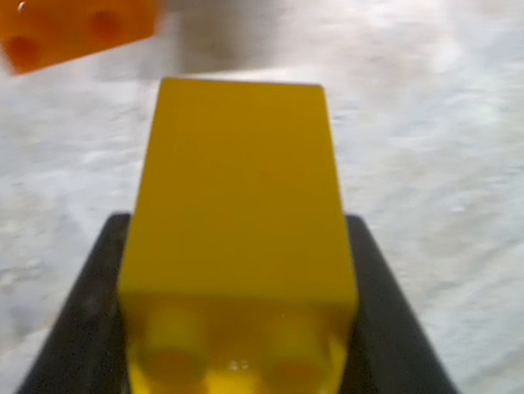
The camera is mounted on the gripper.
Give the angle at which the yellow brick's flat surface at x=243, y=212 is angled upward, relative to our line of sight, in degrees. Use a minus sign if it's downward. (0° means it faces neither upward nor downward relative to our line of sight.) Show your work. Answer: Normal (right, down, forward): x=0.03, y=-0.63, z=-0.78
Result: 38
